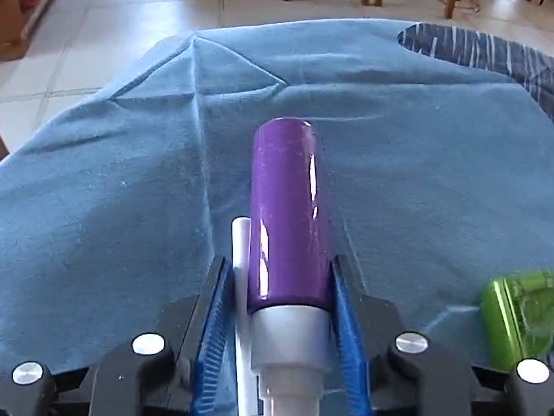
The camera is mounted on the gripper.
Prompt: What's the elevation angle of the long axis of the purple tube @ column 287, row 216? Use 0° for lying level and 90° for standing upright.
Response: 4°

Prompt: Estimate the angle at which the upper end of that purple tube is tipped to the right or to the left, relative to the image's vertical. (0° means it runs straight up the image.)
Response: 3° left

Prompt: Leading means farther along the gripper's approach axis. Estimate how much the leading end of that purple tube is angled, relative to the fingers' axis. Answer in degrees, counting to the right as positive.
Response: -2

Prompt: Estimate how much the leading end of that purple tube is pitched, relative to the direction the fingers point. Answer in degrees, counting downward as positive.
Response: -31

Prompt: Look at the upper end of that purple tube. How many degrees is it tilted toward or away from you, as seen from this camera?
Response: 39° away

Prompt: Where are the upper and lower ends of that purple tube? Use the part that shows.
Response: column 283, row 118 and column 291, row 313

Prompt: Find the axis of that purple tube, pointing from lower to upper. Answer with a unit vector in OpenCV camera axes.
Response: x=-0.02, y=-0.79, z=0.61

